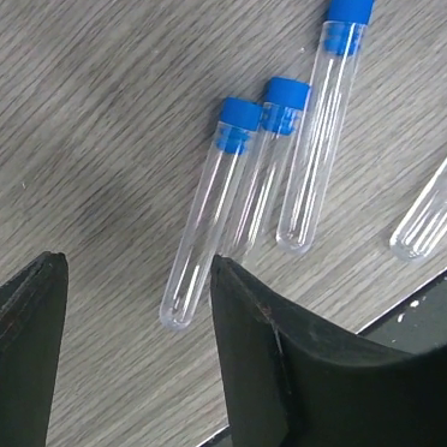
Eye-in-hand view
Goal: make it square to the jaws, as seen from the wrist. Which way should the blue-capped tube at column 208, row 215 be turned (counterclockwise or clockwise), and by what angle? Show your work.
Ends: upper column 245, row 101; lower column 172, row 329
Axis, lower to upper (right, down, forward): x=0.30, y=-0.91, z=-0.28
Fingers: x=-0.11, y=-0.79, z=0.61
Result: turn it CCW by 17°
